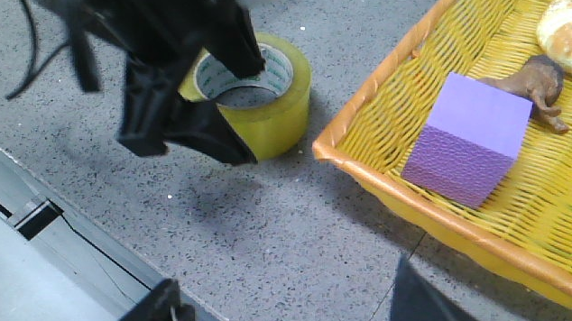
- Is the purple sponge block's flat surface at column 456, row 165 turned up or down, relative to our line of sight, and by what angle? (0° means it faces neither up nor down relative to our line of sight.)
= 42° down
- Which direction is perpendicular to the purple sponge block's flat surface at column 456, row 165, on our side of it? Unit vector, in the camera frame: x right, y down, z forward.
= [-0.47, 0.65, -0.60]
